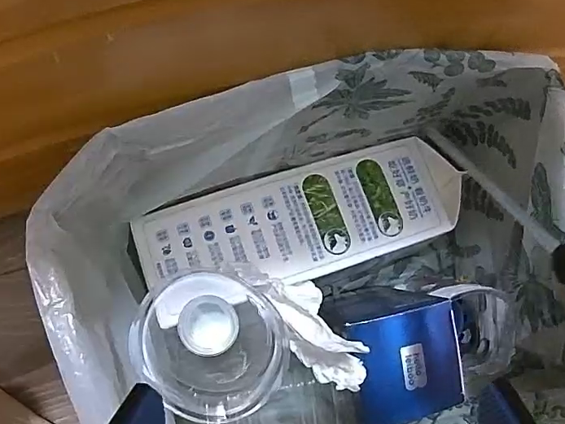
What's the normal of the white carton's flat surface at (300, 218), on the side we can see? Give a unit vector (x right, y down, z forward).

(0.09, -0.28, -0.95)

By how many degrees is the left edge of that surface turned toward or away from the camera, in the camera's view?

Toward the camera by 8°

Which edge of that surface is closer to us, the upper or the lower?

The lower edge

